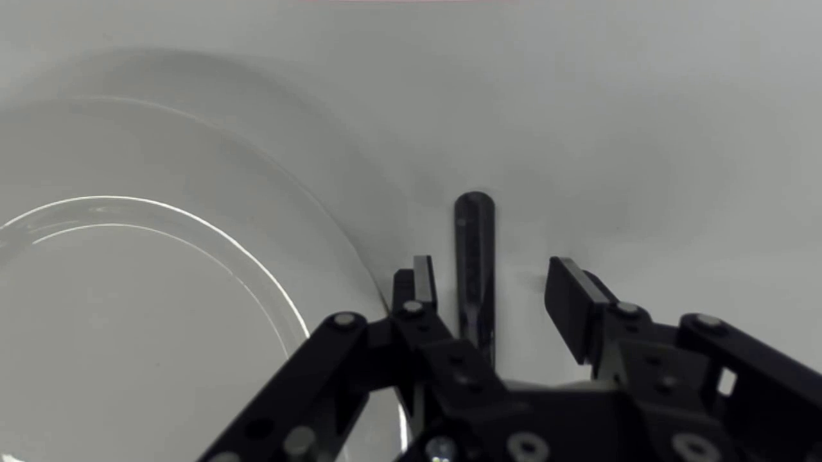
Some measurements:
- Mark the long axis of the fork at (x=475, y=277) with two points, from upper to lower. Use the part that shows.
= (x=471, y=191) and (x=480, y=367)
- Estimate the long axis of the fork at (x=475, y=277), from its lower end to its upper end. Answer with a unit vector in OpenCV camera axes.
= [-0.05, -1.00, 0.03]
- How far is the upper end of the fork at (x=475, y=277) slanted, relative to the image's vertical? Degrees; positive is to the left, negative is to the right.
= 3
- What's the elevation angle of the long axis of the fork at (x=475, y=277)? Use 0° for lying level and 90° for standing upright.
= 0 degrees.
